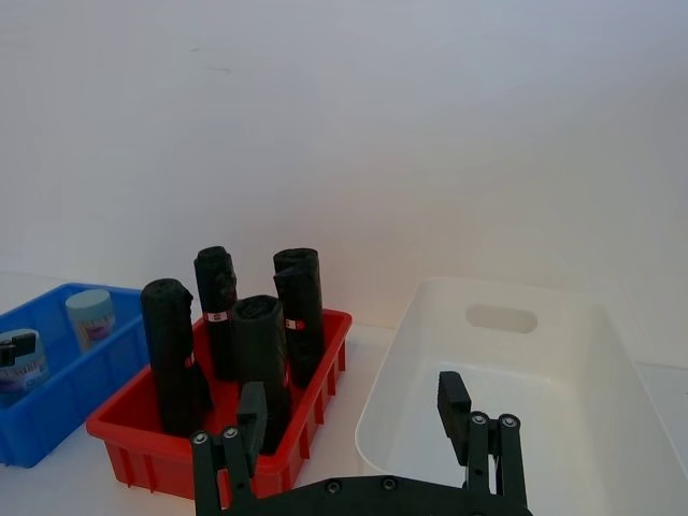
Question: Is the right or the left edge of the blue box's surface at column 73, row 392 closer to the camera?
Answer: left

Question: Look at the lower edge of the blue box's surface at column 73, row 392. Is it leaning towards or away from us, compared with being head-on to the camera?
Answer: away

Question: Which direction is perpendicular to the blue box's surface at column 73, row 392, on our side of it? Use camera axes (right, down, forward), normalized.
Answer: x=0.97, y=0.15, z=-0.21

